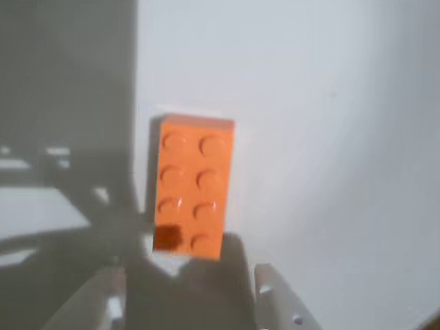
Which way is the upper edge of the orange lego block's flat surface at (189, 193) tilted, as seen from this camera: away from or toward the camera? toward the camera
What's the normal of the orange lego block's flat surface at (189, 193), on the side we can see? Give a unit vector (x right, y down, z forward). (-0.02, 0.19, -0.98)
